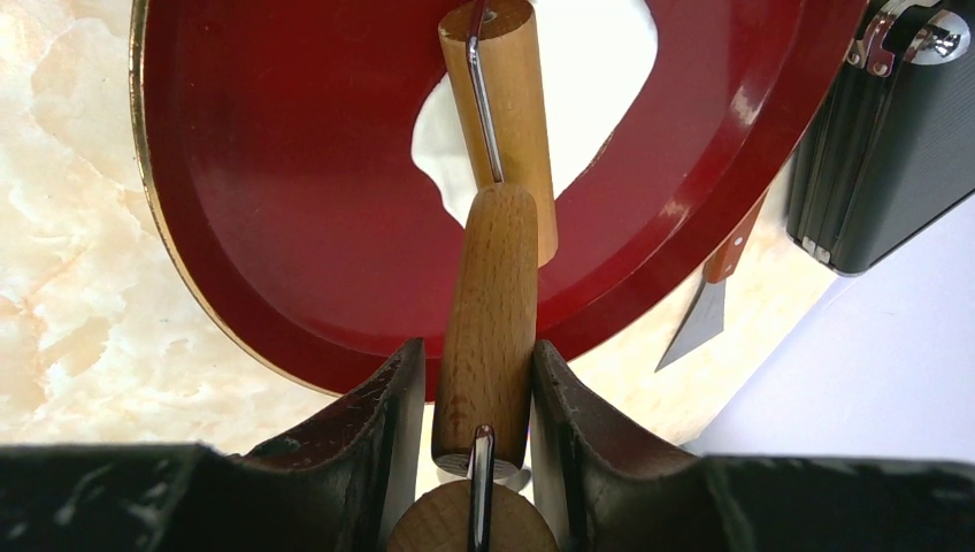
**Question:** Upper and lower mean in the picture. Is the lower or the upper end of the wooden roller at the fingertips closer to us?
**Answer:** Lower

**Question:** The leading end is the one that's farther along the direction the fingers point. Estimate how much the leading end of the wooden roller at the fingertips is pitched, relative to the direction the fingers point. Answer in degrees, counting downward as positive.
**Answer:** -3

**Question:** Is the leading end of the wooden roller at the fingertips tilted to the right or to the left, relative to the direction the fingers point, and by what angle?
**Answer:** Right by 6°

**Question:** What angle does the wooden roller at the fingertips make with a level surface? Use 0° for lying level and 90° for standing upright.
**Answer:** 56°

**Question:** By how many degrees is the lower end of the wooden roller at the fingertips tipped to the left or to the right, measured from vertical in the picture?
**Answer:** Left by 7°

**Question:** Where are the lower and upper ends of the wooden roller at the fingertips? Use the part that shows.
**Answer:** (x=474, y=477) and (x=510, y=183)

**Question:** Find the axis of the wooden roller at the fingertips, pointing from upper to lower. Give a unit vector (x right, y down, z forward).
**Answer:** x=-0.11, y=0.79, z=-0.61

